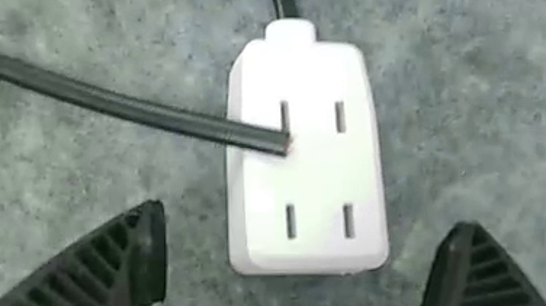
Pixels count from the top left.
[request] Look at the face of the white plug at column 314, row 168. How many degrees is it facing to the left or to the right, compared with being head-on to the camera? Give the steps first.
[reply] Normal (right, down, forward): x=0.16, y=-0.19, z=-0.97
Result: 13 deg right
